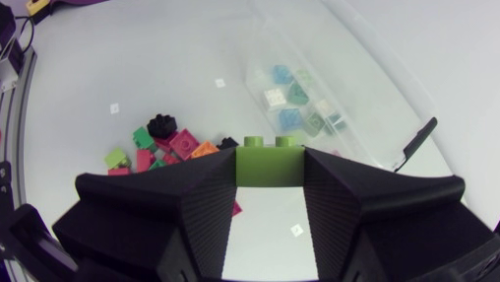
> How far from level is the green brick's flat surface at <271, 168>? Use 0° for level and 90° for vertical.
40°
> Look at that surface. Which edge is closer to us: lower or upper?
The upper edge
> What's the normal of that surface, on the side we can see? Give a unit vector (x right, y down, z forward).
(-0.10, 0.21, -0.97)
